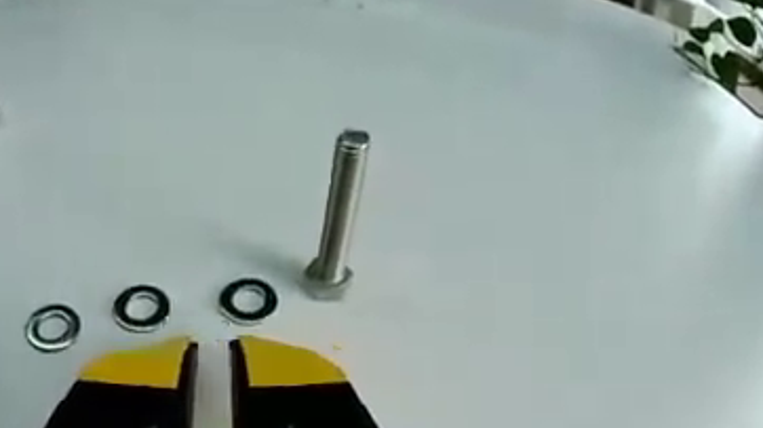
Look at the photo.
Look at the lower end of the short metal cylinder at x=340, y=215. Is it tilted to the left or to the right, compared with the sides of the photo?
Left
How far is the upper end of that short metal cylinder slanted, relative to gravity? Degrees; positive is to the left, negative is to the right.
-1
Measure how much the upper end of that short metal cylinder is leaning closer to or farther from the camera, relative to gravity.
0 degrees
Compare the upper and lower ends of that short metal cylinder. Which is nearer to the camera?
Upper
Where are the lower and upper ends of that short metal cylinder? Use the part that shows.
x=322, y=298 and x=354, y=130
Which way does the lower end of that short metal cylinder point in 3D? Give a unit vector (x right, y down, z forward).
x=-0.19, y=0.75, z=0.64
